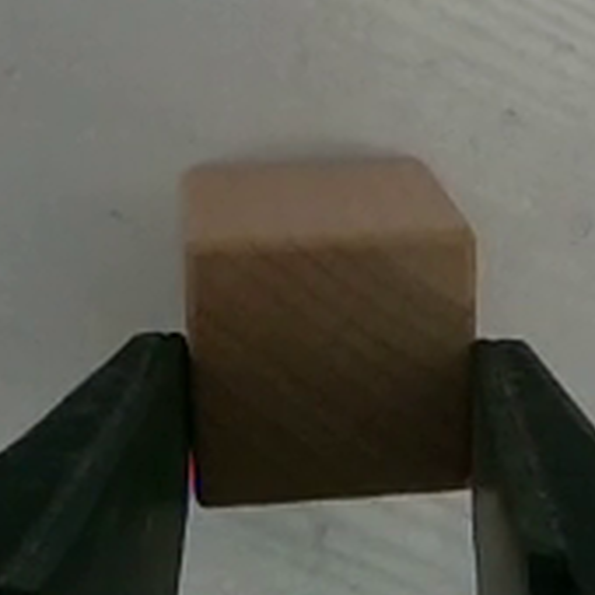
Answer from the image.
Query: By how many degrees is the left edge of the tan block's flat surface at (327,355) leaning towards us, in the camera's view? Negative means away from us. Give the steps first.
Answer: Normal (right, down, forward): (0.08, 0.10, -0.99)
Result: 6
